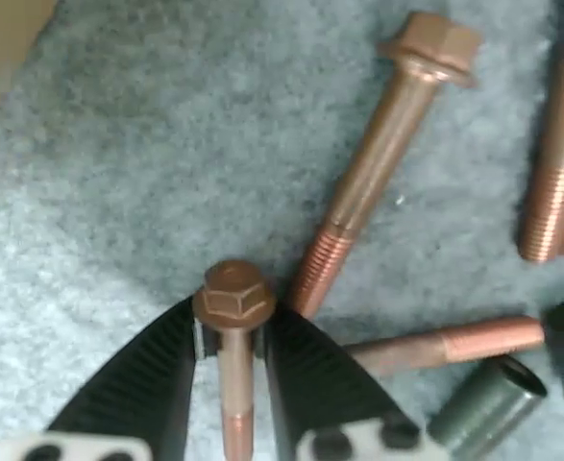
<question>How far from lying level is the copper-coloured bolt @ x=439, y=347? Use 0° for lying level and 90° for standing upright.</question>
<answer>3°</answer>
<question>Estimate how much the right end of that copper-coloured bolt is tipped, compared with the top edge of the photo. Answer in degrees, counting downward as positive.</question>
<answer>-10</answer>
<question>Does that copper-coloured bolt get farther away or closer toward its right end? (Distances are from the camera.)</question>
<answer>farther away</answer>
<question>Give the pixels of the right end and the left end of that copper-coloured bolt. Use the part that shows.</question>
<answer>x=542, y=329 and x=348, y=362</answer>
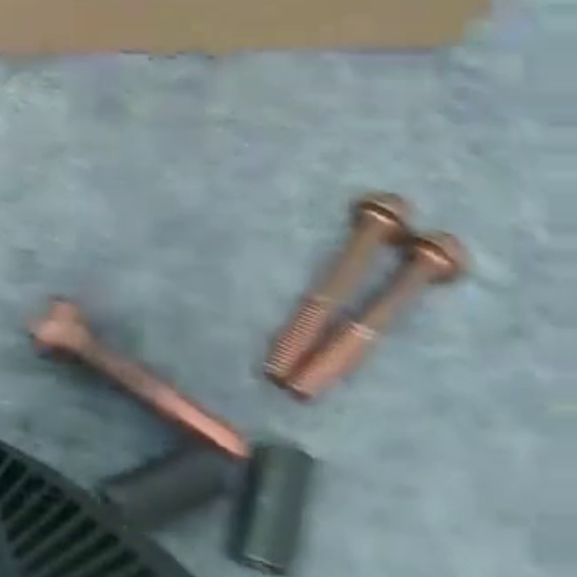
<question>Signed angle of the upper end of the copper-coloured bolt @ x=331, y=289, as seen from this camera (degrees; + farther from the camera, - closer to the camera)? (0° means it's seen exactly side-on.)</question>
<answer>28</answer>
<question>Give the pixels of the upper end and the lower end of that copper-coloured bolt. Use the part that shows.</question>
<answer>x=398, y=195 and x=268, y=377</answer>
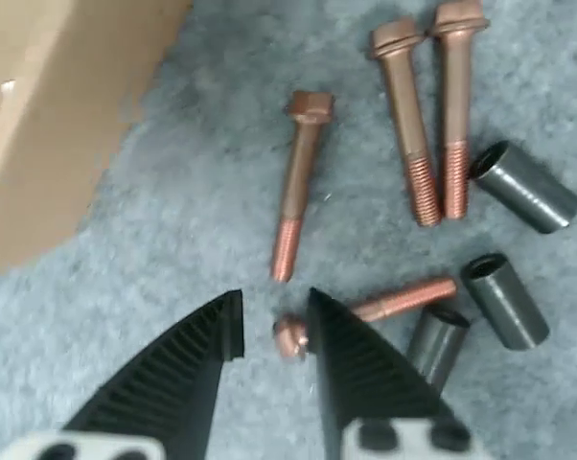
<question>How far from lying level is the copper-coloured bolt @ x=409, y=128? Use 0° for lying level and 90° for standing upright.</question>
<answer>5°</answer>
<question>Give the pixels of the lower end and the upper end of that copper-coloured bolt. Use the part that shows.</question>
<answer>x=430, y=226 and x=387, y=22</answer>
